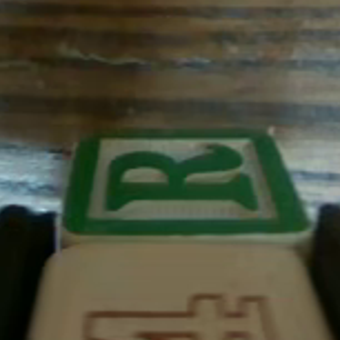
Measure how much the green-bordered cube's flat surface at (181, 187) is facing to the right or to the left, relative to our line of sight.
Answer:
3 degrees right
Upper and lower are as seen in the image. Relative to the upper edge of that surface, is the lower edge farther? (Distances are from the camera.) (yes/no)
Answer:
no
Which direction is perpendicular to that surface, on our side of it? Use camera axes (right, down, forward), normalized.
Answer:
(0.02, -0.90, -0.45)
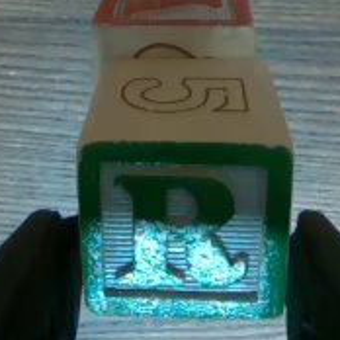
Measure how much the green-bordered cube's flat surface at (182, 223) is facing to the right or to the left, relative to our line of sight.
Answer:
1 degree left
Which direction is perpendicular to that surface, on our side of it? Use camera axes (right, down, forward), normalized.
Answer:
(-0.04, 0.40, -0.92)
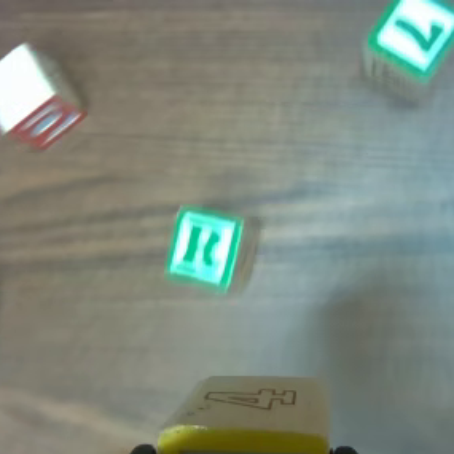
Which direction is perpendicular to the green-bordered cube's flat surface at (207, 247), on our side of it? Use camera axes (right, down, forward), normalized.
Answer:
(-0.29, -0.07, -0.96)
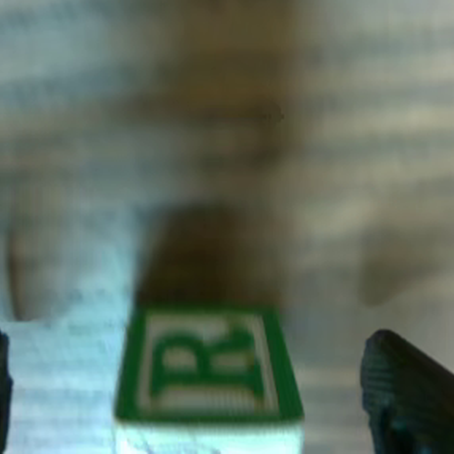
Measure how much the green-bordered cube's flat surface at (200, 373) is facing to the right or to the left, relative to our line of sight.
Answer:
2 degrees right
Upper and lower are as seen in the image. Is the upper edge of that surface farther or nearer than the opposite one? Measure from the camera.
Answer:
farther
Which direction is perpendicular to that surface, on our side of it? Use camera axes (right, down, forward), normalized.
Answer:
(0.05, -0.86, -0.51)
